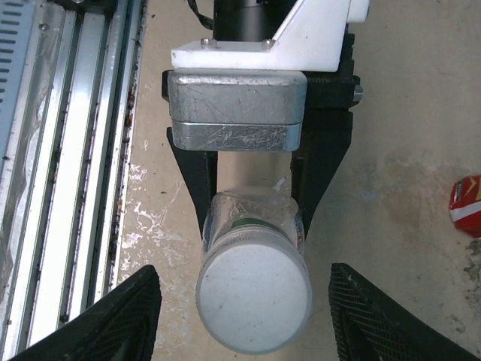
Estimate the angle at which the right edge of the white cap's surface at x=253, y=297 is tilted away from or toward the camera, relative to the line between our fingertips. 0°.
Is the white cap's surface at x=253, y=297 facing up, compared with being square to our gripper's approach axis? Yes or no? Yes.
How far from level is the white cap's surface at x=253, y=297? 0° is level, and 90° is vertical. 15°.
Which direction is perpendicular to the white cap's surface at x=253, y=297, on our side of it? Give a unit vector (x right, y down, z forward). (-0.03, 0.03, -1.00)
